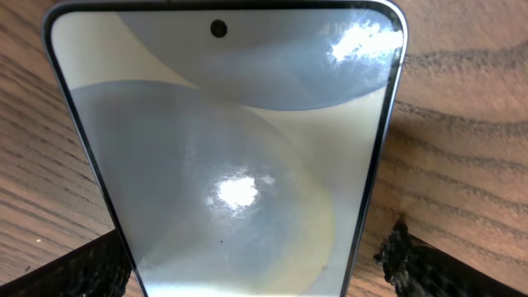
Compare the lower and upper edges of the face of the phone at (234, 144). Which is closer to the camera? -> upper
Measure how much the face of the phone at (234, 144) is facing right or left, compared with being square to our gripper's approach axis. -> 1 degree left
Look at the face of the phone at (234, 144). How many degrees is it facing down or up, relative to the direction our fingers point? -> 1 degree down
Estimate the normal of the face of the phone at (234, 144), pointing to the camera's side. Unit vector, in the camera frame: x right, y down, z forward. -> (-0.02, 0.45, -0.89)
